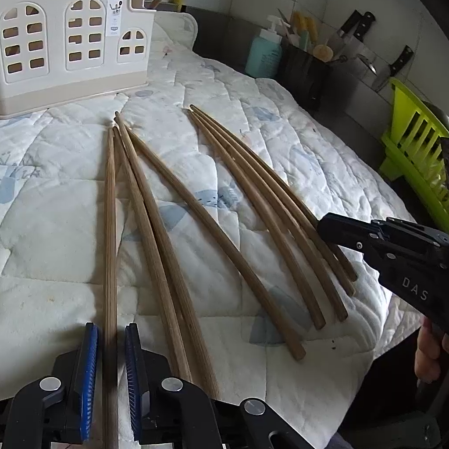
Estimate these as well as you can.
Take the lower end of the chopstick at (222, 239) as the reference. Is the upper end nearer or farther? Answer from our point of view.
farther
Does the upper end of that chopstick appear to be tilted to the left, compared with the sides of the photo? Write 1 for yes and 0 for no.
1
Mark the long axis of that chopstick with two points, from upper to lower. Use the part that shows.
(127, 132) and (301, 358)
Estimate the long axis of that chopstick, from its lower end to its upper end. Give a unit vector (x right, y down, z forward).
(-0.60, -0.72, 0.34)
